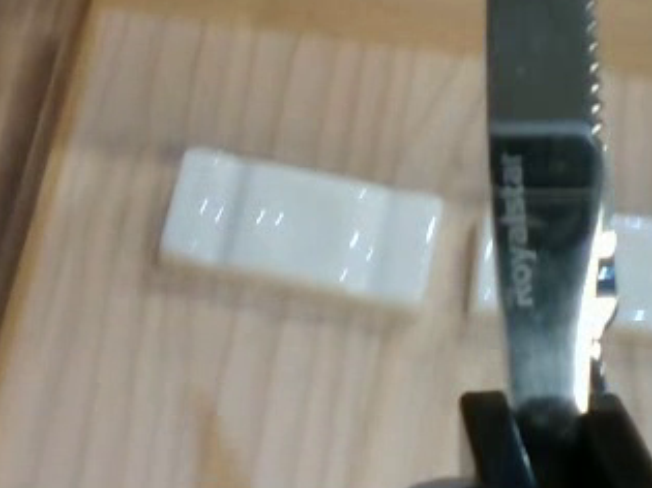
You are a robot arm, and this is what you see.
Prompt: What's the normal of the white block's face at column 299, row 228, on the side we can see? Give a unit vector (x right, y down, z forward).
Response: (-0.02, -0.31, -0.95)

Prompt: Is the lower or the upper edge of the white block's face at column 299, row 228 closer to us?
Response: lower

